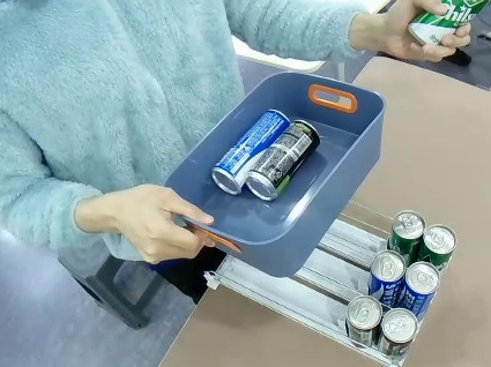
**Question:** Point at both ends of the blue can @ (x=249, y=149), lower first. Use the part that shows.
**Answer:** (x=218, y=186) and (x=281, y=112)

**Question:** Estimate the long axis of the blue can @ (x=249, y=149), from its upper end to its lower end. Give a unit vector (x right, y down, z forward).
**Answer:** [-0.57, 0.72, -0.39]

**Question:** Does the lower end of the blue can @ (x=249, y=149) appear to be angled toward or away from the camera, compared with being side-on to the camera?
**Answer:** toward the camera

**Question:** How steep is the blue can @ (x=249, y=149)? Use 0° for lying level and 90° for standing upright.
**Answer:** 0 degrees

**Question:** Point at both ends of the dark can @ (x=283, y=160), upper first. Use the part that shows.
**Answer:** (x=311, y=126) and (x=254, y=194)

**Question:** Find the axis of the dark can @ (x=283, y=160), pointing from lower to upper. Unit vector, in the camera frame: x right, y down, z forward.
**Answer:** [0.59, -0.72, 0.38]

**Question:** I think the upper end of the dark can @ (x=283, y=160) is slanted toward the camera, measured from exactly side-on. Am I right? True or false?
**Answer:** false

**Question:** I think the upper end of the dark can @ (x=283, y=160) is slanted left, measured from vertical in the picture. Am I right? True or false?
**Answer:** false

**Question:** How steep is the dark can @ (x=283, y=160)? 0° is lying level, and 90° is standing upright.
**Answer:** 0 degrees

